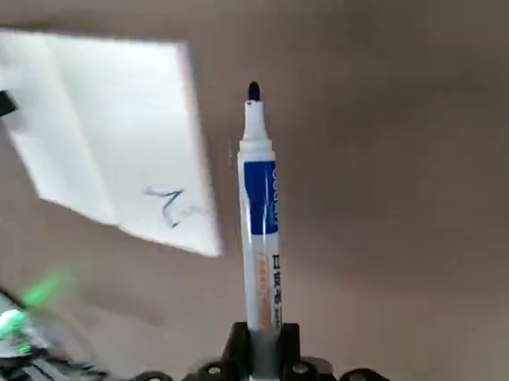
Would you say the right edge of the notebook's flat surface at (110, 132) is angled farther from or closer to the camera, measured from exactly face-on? Closer to the camera.
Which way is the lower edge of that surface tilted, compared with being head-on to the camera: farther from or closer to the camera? Farther from the camera.
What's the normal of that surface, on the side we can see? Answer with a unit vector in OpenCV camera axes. x=-0.49, y=0.49, z=-0.72
